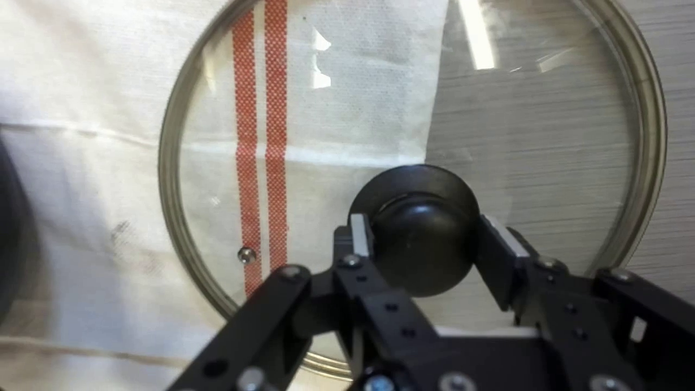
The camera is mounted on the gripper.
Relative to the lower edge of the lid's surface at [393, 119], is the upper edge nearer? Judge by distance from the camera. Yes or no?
yes
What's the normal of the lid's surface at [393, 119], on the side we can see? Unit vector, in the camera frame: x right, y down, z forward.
(0.00, 0.39, -0.92)
